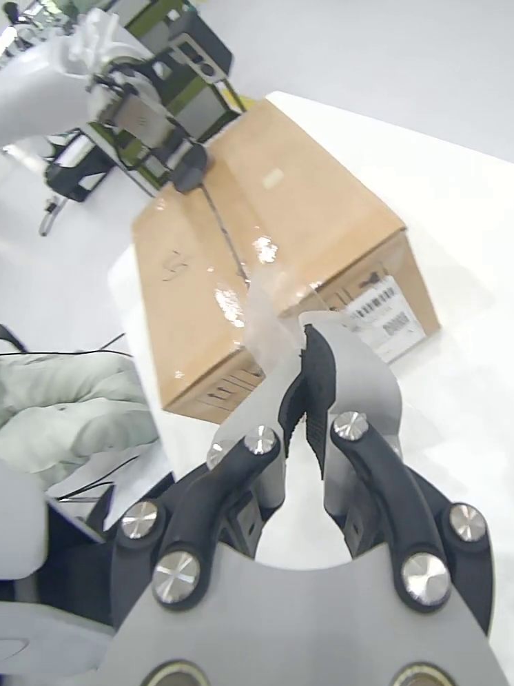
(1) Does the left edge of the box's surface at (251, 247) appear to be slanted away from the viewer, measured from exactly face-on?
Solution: Yes.
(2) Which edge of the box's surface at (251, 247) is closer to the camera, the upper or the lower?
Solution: The lower edge.
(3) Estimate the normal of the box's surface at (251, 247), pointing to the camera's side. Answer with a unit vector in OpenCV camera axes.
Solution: [-0.61, -0.37, -0.70]
